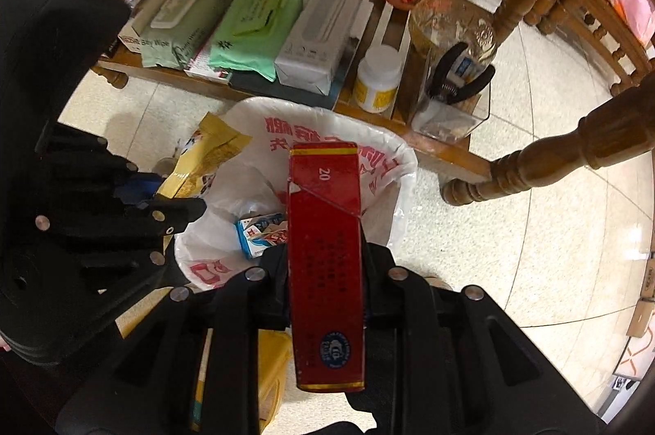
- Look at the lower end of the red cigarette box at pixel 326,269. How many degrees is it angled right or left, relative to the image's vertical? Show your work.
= Ends: lower 330,392; upper 323,142
Result: 2° right.
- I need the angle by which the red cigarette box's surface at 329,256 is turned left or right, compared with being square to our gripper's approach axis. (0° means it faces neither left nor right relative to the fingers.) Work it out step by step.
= Normal (right, down, forward): [0.00, -0.05, -1.00]
Fingers: [0.00, -0.45, 0.89]
Result: 0°.
